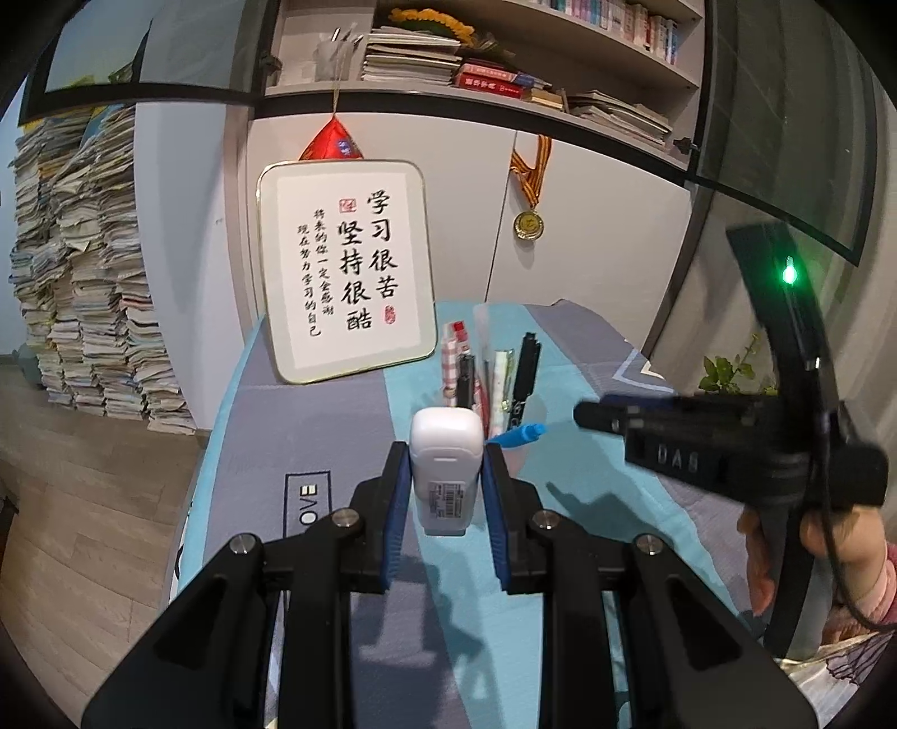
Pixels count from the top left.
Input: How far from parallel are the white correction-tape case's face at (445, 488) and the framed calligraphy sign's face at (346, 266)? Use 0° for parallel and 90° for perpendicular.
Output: 35 deg
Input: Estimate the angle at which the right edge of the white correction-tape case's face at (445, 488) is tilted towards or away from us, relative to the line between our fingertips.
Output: Towards by 1 deg
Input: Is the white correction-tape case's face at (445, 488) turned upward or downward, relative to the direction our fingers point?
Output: Down
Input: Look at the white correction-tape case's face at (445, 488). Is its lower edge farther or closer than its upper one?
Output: Farther
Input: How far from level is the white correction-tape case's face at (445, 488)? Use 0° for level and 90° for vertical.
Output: 85 deg
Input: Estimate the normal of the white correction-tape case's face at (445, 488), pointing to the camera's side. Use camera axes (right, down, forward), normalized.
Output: x=-0.01, y=0.51, z=-0.86
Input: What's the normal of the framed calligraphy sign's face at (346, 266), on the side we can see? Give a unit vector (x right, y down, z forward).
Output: x=0.49, y=0.16, z=-0.86
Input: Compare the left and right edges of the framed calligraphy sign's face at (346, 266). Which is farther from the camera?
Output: Right
